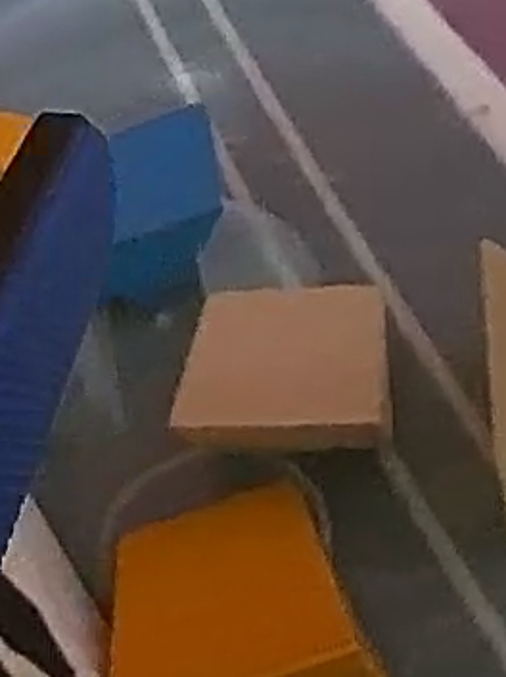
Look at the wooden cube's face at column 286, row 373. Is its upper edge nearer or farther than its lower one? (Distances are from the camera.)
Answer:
Farther.
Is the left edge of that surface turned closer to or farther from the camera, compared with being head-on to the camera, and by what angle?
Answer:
11 degrees farther from the camera.
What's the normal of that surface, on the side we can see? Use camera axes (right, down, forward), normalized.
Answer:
[-0.16, -0.68, -0.71]
